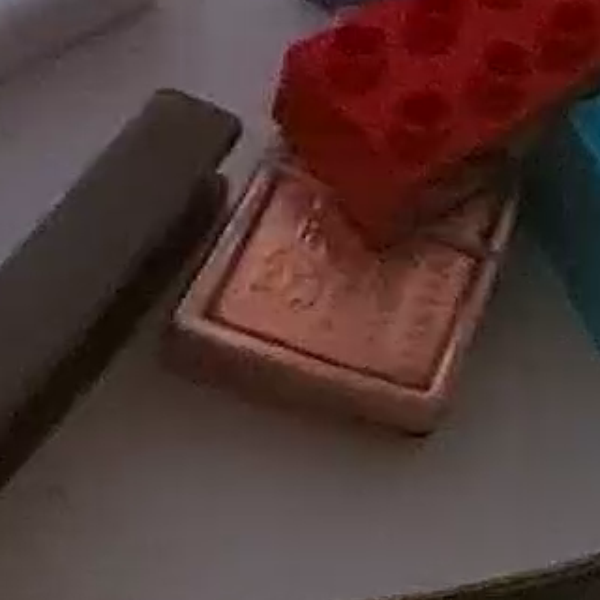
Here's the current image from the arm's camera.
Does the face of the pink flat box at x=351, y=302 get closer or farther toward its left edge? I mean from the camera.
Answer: Closer.
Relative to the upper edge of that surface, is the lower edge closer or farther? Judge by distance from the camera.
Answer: Closer.
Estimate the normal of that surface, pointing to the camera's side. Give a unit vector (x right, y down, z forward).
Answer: x=0.16, y=-0.40, z=-0.90
